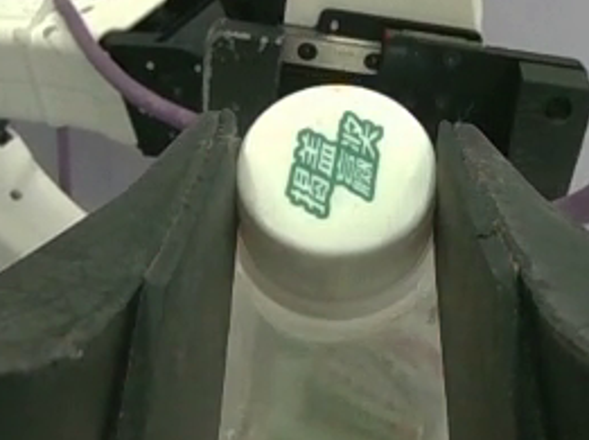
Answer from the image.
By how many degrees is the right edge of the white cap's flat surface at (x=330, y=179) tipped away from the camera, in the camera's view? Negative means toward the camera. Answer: 2
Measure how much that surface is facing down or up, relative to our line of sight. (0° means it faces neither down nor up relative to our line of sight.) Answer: 28° up.
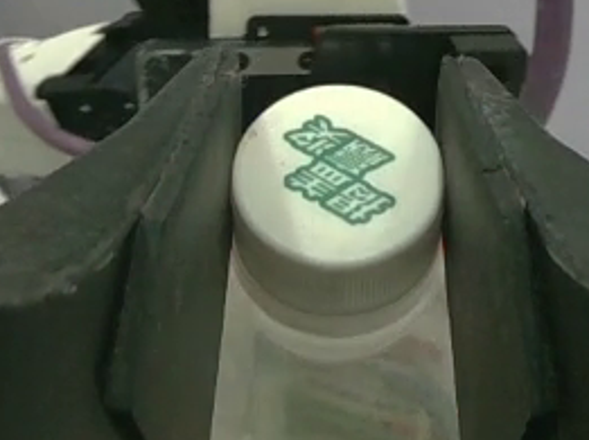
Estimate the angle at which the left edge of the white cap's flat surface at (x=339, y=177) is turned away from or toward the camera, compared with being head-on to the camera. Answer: 2° away.
